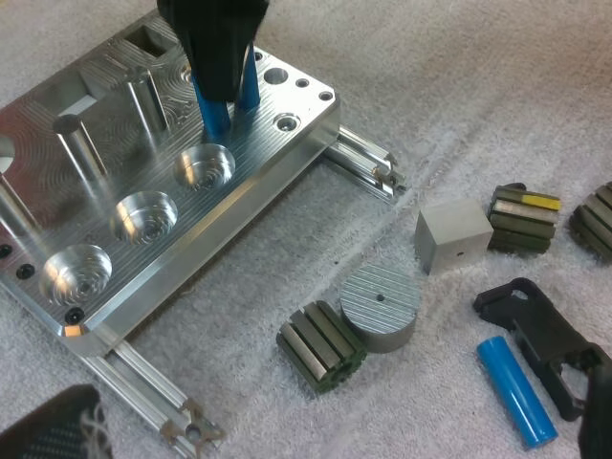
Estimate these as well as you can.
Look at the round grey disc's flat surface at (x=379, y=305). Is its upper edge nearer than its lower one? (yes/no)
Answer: no
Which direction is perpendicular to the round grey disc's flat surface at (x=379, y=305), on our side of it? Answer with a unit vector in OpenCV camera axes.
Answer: x=-0.01, y=-0.59, z=-0.81
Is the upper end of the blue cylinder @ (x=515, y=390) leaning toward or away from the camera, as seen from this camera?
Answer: away from the camera
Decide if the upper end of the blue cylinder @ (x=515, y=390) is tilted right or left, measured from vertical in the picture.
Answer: left
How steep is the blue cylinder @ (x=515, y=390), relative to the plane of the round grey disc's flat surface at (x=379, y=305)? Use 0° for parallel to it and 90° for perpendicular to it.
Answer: 2 degrees
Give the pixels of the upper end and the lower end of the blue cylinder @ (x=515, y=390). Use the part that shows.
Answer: (x=487, y=339) and (x=544, y=444)
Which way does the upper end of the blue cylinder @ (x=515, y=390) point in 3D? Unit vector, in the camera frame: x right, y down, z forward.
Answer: x=-0.32, y=-0.79, z=0.53
